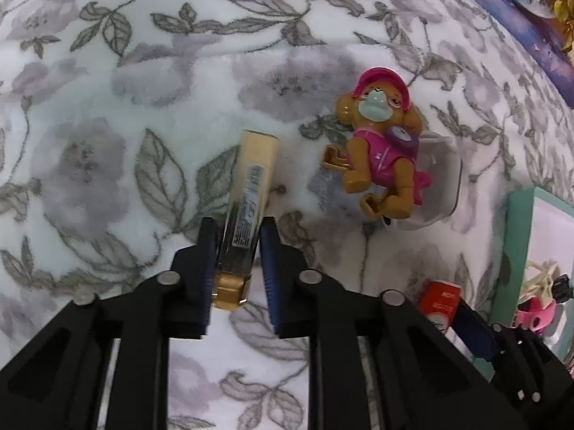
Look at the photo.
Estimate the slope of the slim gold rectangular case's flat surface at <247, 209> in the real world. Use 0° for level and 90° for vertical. 3 degrees
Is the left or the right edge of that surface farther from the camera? the right edge
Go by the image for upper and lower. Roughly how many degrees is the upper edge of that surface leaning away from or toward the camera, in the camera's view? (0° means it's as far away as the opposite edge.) away from the camera by 4 degrees
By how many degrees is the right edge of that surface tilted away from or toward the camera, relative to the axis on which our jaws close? away from the camera by 5 degrees
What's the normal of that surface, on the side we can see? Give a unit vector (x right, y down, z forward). x=0.28, y=-0.05, z=-0.96
